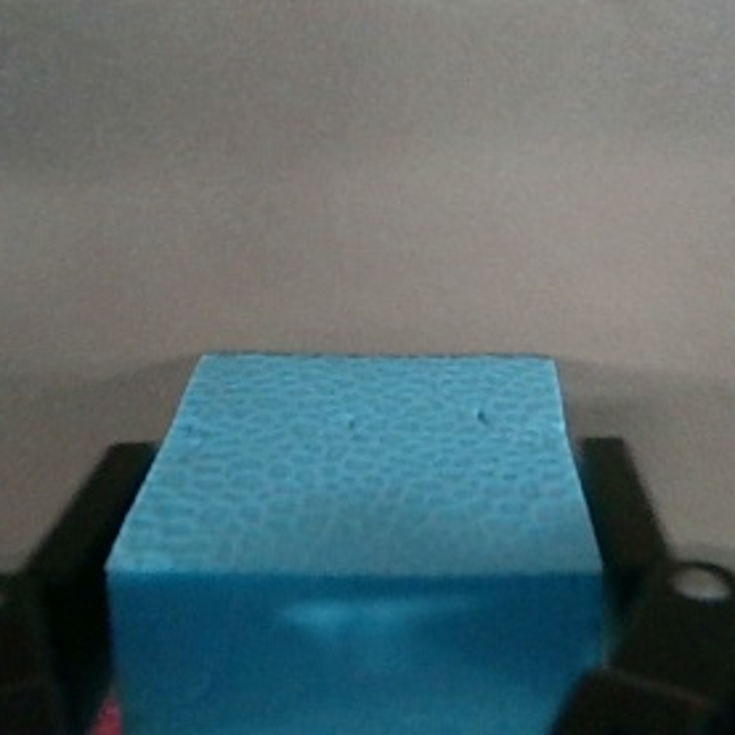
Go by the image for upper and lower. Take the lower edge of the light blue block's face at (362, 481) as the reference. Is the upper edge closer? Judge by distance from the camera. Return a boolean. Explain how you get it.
Normal (right, down, forward): x=0.00, y=-0.89, z=-0.45
Result: False
